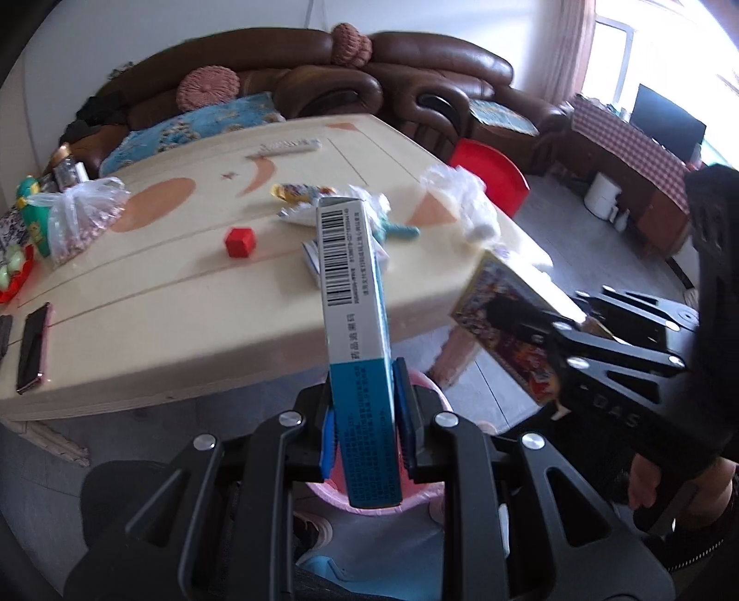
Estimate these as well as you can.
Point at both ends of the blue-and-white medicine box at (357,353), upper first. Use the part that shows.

(341,196) and (377,508)

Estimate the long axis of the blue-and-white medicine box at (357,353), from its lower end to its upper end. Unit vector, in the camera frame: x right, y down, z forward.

x=-0.12, y=-0.97, z=0.22

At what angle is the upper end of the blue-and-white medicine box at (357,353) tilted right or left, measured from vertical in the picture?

7° left

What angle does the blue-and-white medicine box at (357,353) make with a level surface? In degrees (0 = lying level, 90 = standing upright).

26°

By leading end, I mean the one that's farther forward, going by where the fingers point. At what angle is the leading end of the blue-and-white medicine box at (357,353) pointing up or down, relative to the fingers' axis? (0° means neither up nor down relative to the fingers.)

61° up

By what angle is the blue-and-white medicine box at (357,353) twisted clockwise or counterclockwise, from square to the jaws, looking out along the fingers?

8° counterclockwise

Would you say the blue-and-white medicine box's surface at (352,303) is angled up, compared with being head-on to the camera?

Yep

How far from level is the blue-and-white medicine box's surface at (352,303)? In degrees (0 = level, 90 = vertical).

27°

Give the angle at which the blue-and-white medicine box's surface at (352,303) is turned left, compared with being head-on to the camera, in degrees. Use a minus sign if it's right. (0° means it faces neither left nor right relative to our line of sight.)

8

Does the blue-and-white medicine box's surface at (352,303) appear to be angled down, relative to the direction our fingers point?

Nope

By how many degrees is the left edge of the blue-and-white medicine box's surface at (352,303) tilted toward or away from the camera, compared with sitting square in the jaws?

5° away

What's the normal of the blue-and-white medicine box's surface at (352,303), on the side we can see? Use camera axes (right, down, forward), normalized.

x=-0.07, y=-0.24, z=-0.97

